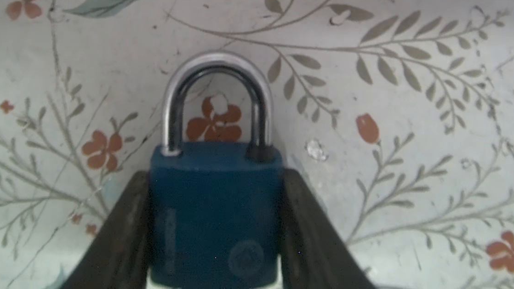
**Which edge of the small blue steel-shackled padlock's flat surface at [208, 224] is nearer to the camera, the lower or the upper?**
Upper

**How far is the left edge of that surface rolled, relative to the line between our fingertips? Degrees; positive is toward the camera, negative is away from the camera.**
-1

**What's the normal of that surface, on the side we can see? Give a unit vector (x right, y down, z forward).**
x=0.11, y=0.43, z=-0.90

